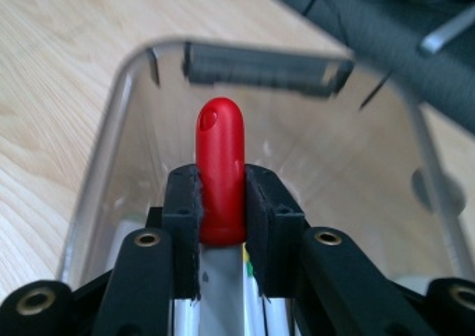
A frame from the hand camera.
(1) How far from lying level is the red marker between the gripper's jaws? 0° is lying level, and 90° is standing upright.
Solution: 12°
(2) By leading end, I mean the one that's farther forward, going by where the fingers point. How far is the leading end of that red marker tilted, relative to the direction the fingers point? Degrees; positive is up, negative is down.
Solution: 57
